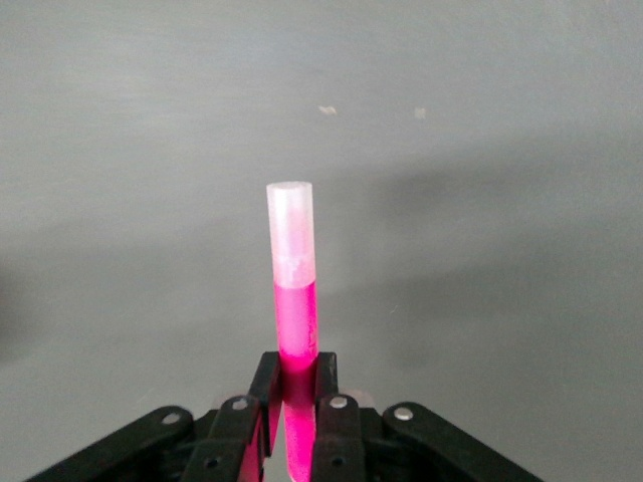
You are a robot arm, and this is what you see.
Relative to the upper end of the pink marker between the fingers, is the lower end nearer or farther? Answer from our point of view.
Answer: farther
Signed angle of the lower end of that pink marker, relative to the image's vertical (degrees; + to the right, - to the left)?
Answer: 3
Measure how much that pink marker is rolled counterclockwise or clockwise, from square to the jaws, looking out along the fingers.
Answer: 0°
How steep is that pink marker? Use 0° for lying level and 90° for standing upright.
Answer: 1°
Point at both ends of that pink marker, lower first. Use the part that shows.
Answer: <303, 481> and <290, 182>
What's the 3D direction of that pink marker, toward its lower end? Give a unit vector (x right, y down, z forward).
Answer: (0.02, 0.96, 0.27)
